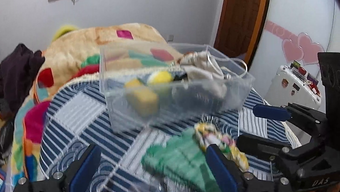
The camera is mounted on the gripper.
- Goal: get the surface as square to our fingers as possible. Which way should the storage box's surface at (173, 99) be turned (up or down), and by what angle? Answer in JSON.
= {"turn": "up", "degrees": 31}
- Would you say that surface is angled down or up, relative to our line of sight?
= down
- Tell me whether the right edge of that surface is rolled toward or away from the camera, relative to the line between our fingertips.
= away
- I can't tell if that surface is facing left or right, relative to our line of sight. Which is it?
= right
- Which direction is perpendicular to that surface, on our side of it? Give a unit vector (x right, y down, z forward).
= (0.37, 0.65, -0.66)
